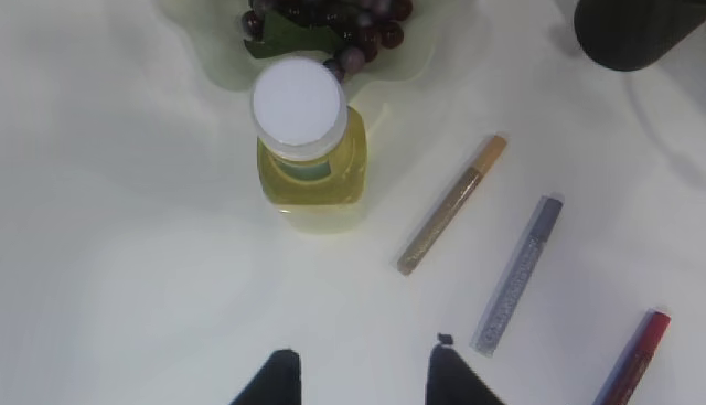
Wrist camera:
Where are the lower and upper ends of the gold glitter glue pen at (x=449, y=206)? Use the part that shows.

(x=400, y=272) and (x=502, y=137)

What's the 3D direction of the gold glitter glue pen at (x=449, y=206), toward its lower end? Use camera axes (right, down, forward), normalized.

x=-0.61, y=0.79, z=-0.12

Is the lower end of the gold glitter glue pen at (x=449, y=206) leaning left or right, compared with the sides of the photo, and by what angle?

37° left

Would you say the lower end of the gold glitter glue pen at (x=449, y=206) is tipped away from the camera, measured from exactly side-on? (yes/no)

No

